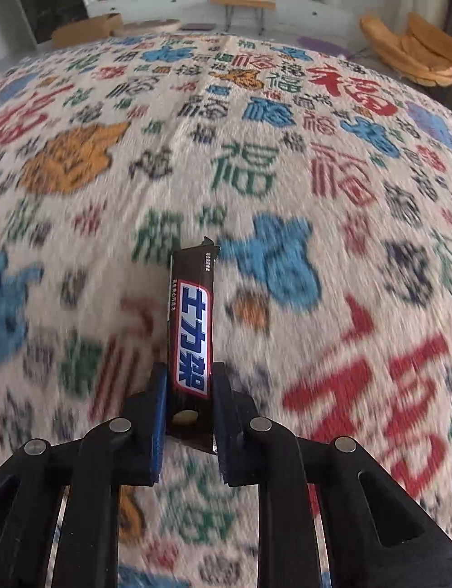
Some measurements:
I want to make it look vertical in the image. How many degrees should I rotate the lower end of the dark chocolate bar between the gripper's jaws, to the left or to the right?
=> Turn it 3 deg right.
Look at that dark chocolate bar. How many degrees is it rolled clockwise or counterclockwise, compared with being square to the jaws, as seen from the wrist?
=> 4 deg CW.
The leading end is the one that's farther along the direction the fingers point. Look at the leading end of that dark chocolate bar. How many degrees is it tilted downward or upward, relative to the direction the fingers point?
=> 53 deg up.
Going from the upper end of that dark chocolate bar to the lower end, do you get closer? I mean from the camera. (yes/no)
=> Yes.
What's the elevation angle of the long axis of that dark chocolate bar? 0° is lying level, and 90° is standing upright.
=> 3 deg.
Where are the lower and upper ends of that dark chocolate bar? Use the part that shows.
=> (185,451) and (196,237)
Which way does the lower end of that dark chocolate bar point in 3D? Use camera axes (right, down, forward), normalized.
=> x=0.00, y=0.92, z=-0.40
